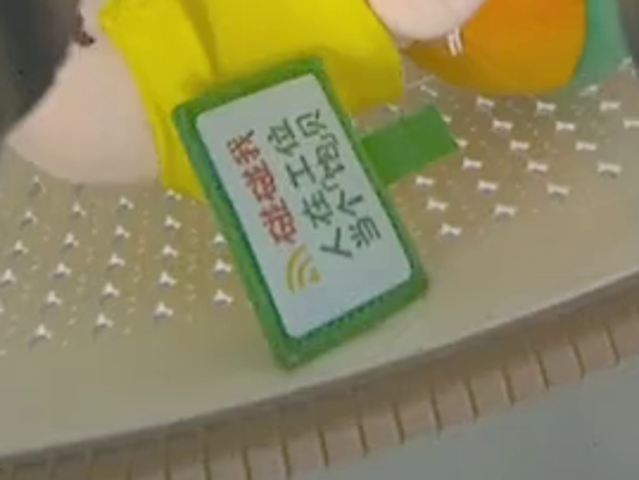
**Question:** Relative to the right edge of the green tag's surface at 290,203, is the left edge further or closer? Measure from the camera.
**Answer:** closer

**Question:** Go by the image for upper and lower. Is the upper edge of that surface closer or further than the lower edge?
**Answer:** further

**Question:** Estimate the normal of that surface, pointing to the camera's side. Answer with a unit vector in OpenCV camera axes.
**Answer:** [0.29, -0.35, -0.89]

